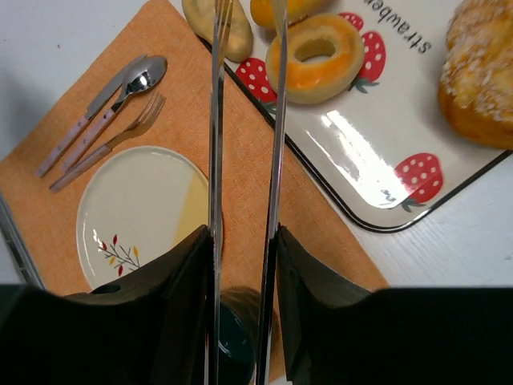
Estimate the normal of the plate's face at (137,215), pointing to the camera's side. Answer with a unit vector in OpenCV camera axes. (-0.31, -0.07, -0.95)
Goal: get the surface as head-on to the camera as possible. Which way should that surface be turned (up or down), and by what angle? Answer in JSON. {"turn": "down", "degrees": 1}
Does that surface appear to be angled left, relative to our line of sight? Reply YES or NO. YES
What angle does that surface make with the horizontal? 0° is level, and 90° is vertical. 1°.
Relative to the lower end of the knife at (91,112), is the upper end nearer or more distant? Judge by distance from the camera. Nearer.
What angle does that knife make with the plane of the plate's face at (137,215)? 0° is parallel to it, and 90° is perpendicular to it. 1°.
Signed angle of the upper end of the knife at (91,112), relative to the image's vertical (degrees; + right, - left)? 39
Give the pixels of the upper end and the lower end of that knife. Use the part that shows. (141,50) and (38,177)
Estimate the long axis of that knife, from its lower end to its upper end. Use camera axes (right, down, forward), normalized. (0.69, -0.70, -0.15)
